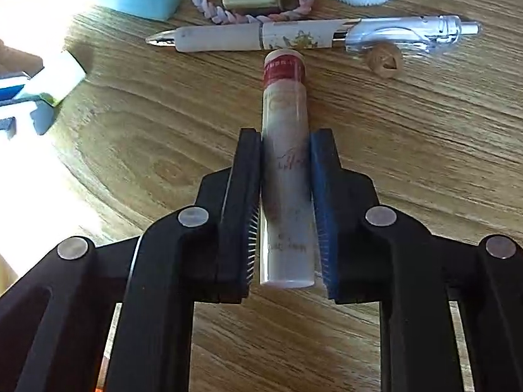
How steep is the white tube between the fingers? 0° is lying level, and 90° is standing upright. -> 2 degrees.
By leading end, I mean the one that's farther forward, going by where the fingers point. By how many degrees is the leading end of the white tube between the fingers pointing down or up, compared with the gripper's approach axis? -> 31 degrees up.
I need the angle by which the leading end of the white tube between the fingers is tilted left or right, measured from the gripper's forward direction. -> 1 degree left.
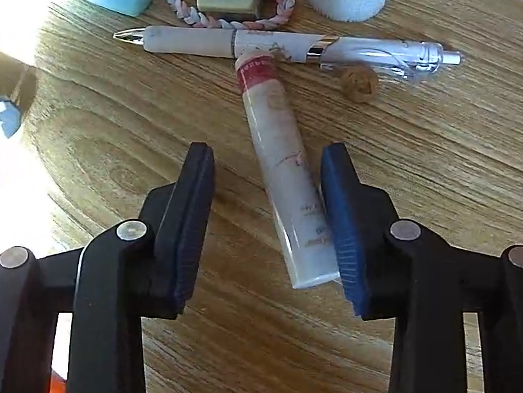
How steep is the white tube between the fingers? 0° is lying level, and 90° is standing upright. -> 0 degrees.
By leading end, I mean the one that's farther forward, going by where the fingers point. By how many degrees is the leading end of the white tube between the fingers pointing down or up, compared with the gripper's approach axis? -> 35 degrees up.
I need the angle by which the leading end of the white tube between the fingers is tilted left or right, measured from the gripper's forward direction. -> 15 degrees left.
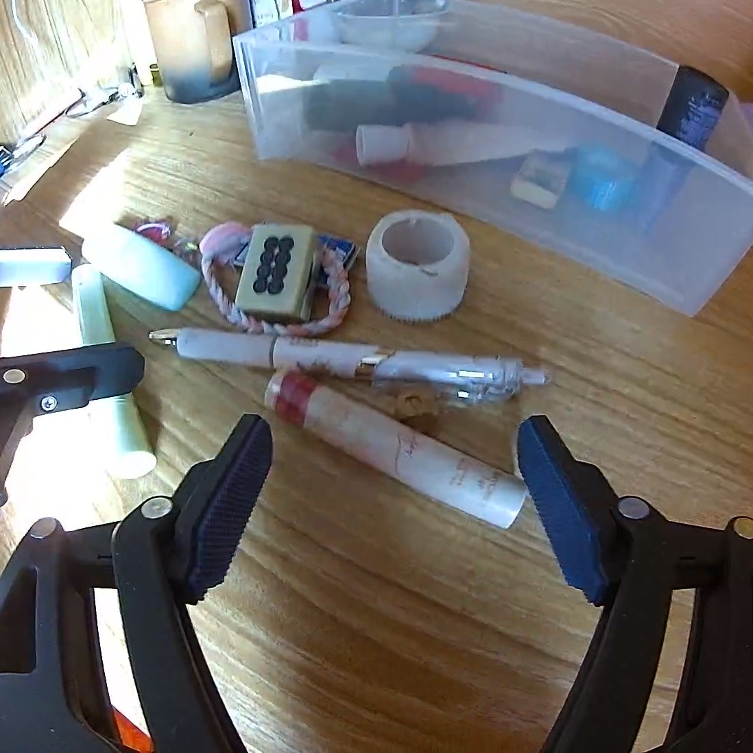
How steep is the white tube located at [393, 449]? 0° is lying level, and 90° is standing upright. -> 0 degrees.
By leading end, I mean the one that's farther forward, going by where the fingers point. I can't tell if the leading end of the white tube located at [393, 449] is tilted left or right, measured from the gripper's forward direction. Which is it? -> Left.
